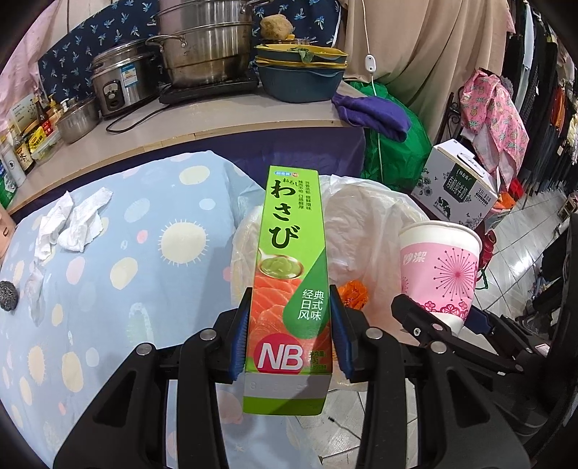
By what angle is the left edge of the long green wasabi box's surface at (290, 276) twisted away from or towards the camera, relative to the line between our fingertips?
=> Towards by 6 degrees
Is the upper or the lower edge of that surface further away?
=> Upper
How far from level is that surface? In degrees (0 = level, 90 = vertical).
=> 3 degrees
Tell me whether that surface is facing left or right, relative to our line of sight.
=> Right
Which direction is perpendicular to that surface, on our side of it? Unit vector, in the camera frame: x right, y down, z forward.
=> x=0.12, y=-0.61, z=-0.78
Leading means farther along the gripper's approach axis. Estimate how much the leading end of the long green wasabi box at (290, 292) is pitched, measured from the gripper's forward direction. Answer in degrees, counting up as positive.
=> 37
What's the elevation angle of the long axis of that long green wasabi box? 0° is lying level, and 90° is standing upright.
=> 0 degrees
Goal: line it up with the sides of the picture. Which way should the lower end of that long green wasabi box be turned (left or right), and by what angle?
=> Turn it right by 1 degree
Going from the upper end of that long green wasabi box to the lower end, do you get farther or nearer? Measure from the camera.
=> Nearer
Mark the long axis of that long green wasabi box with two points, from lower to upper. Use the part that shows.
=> (287, 415) and (293, 166)
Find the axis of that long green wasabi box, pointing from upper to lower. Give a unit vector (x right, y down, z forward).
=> x=-0.03, y=0.80, z=-0.60
